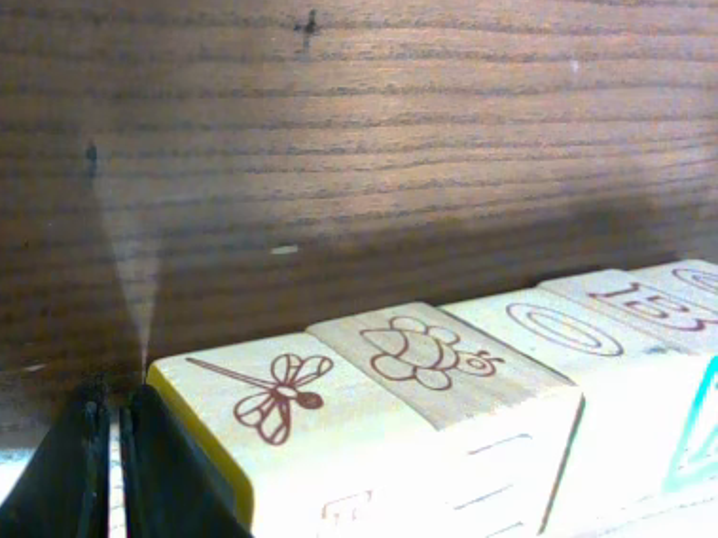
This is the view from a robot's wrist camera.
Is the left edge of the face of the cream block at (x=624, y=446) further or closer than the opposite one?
closer

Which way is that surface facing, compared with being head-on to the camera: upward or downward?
down

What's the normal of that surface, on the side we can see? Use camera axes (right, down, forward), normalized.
(0.67, 0.37, -0.64)

